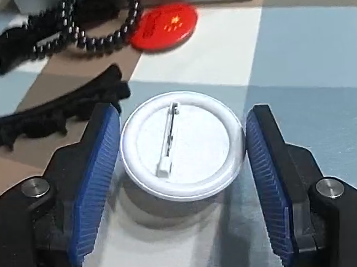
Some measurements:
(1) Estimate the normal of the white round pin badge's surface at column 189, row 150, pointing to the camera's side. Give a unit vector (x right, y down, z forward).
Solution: [-0.05, -0.50, -0.86]
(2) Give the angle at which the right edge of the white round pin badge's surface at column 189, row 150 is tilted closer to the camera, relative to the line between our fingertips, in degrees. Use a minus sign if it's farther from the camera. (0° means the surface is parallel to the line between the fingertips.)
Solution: 2
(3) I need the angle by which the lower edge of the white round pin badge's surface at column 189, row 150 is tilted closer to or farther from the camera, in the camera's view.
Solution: closer by 27 degrees
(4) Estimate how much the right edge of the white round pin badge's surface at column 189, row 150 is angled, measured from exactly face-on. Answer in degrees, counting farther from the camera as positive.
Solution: -2
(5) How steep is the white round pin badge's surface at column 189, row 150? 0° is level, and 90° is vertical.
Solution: 11 degrees
